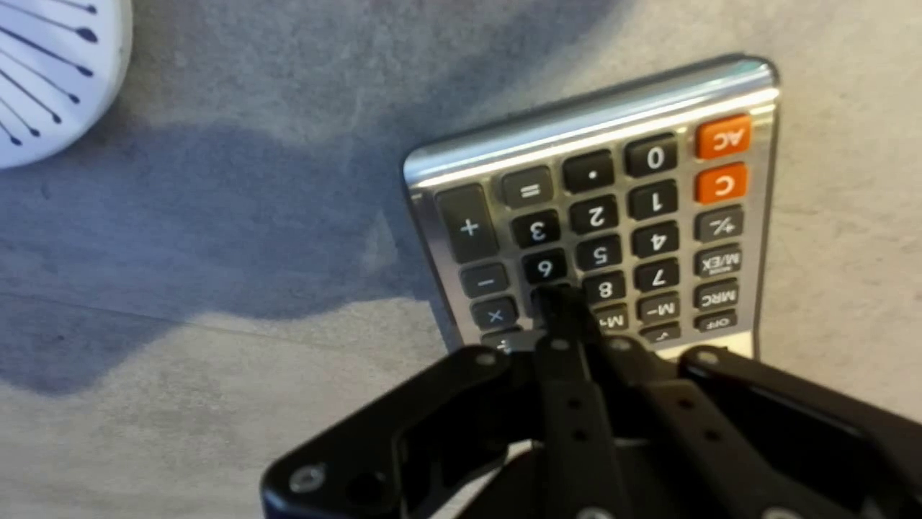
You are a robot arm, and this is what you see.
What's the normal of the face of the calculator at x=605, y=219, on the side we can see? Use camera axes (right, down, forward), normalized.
[0.06, 0.57, -0.82]
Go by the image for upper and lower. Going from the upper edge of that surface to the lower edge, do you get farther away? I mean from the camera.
yes
